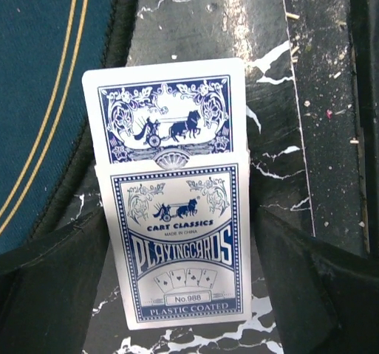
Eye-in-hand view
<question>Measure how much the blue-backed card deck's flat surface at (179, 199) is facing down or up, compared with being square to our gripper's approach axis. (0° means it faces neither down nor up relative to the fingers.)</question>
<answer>Up by 33 deg.</answer>
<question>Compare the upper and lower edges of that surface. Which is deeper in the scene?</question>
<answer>The lower edge.</answer>
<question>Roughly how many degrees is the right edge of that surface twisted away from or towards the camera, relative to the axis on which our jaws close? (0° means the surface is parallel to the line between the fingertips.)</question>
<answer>Away from the camera by 2 deg.</answer>
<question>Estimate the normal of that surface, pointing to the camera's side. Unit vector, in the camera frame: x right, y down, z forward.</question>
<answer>x=0.05, y=0.28, z=-0.96</answer>
